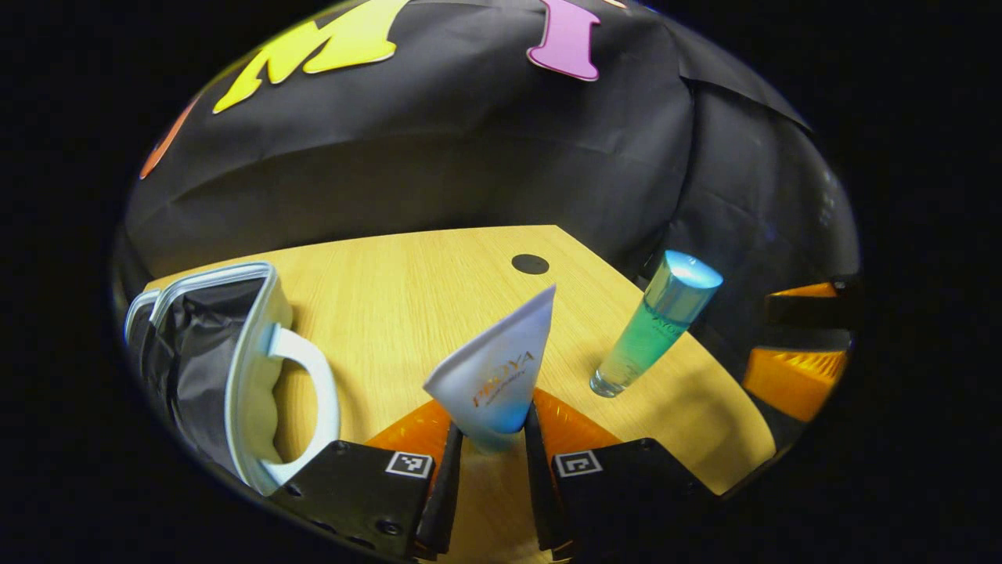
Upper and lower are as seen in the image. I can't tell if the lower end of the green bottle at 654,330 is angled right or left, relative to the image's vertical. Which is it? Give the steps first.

Ends: lower 597,393; upper 699,259
Result: Left.

